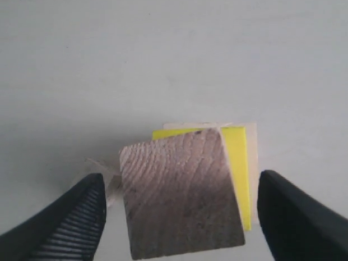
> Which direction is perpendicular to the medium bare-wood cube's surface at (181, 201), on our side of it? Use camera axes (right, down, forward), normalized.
[-0.18, -0.18, -0.97]
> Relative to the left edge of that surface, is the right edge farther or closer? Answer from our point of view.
closer
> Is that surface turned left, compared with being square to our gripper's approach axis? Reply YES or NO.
YES
